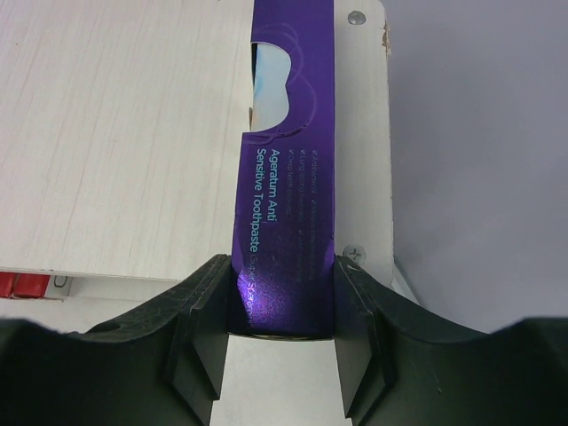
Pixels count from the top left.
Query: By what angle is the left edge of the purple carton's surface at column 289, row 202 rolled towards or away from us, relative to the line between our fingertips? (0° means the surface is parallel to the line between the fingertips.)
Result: away by 2 degrees
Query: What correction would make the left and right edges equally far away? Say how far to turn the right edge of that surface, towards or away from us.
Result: turn it away from us by 1 degree
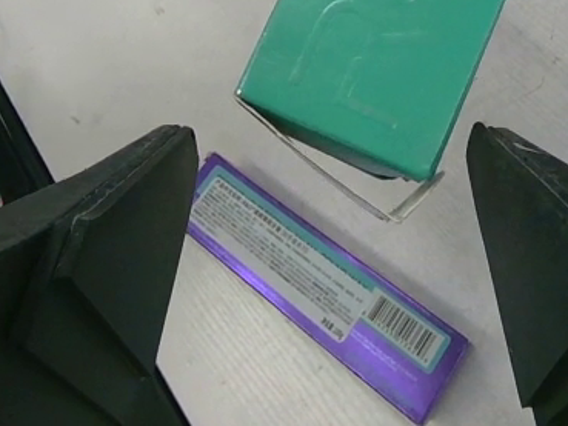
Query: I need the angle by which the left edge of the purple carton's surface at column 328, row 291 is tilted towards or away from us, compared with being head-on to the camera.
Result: away by 15 degrees
